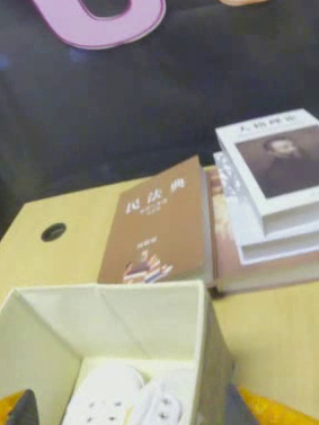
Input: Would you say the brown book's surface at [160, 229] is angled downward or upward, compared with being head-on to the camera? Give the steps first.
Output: Normal (right, down, forward): x=-0.59, y=-0.66, z=-0.46
Result: Up
